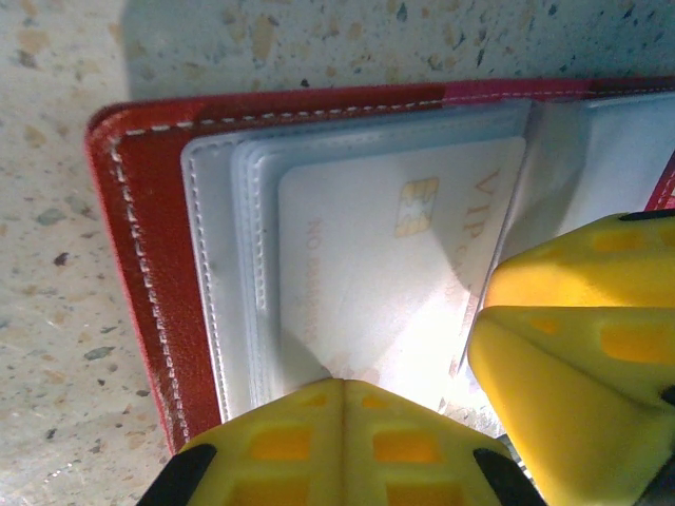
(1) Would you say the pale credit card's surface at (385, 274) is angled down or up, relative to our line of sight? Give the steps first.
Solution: Normal (right, down, forward): x=0.48, y=0.49, z=-0.73
Result: down
